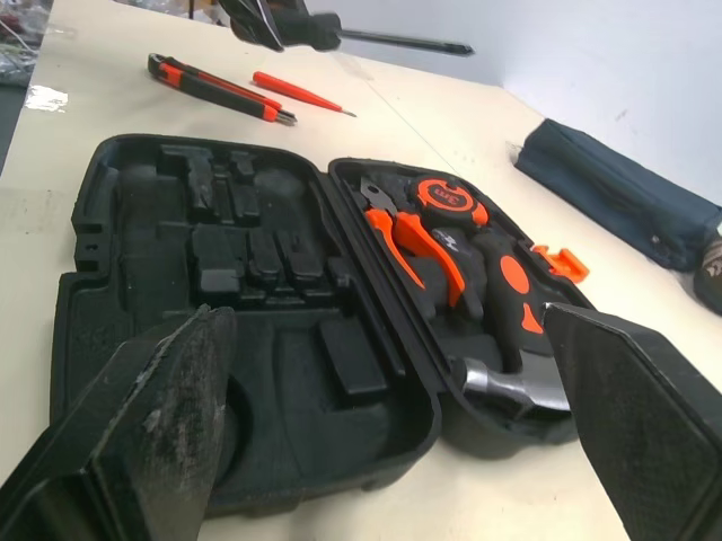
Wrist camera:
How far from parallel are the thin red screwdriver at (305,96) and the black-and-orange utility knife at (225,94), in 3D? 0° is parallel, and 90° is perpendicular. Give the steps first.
Ends: left (252,76); right (354,115)
Axis, right to left (right, down, forward): [-0.93, -0.27, -0.24]
Other ends: right (296,120); left (146,64)
Other axis, left to right: [0.94, 0.32, 0.14]
Result: 6 degrees
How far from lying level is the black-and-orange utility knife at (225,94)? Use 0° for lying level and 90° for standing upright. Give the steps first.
Ends: right (296,120); left (146,64)
Axis, left to right (right, down, forward): [0.94, 0.32, 0.14]
Up: [0.21, -0.75, -0.63]
Result: 7 degrees
